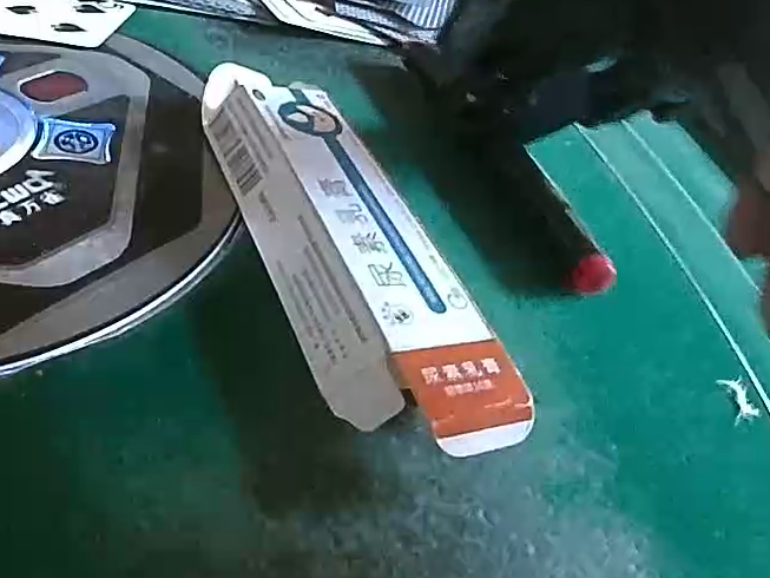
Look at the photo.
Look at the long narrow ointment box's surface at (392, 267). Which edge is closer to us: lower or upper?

Lower.

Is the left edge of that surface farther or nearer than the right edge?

Nearer.

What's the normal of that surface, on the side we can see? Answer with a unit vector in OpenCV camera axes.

[0.34, -0.70, -0.62]

